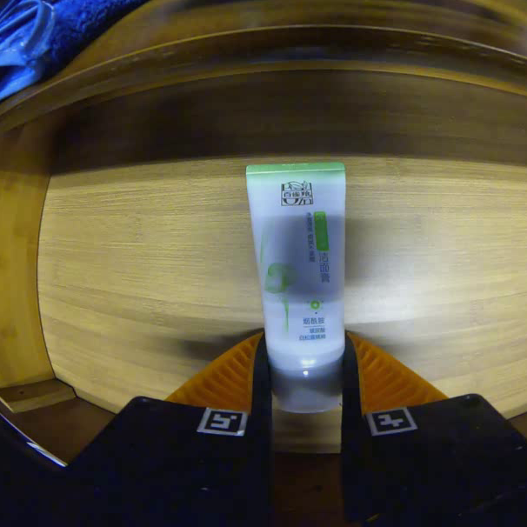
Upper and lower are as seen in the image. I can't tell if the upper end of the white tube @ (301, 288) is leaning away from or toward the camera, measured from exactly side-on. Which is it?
toward
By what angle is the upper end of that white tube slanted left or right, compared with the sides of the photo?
left by 3 degrees
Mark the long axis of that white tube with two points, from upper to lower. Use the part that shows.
(296, 163) and (309, 412)
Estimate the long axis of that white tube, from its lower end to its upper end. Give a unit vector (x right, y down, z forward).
(-0.07, -0.96, -0.26)
